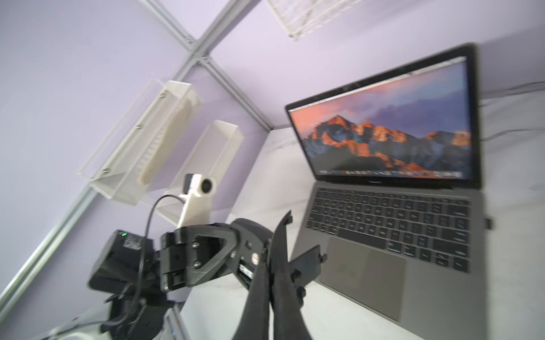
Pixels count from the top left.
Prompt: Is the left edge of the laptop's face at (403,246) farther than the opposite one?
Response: Yes.

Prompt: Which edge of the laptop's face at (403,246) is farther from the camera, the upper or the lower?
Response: Upper.

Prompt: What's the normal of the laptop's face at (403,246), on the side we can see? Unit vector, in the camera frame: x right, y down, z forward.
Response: x=-0.64, y=-0.50, z=-0.58

